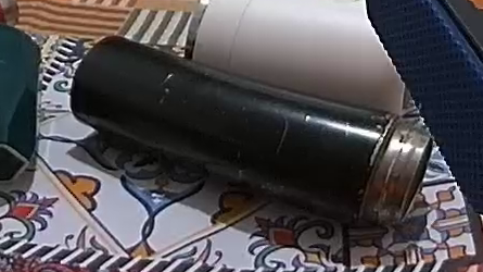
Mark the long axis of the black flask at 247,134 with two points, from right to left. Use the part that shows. 422,183 and 75,68
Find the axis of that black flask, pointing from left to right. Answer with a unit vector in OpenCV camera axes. x=0.86, y=0.33, z=-0.38
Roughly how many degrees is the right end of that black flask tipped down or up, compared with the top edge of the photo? 18° down
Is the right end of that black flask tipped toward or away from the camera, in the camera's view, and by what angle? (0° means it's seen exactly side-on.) 24° toward
